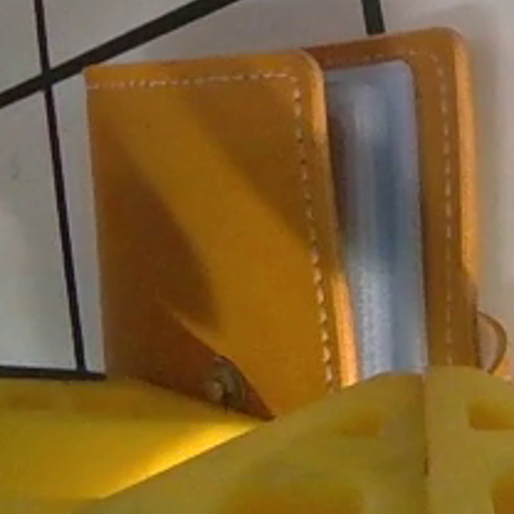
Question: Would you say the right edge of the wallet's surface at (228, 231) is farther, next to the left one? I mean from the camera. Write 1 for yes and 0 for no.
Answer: 0

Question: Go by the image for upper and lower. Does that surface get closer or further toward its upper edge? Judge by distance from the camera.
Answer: Closer

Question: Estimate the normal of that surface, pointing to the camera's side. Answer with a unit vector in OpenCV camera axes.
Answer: [-0.77, 0.16, -0.62]

